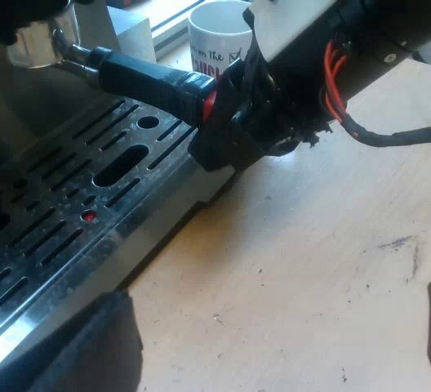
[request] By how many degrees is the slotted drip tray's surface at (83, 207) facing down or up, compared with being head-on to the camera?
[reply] 46 degrees up
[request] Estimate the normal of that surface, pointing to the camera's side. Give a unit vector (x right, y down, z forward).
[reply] x=-0.04, y=-0.72, z=-0.69
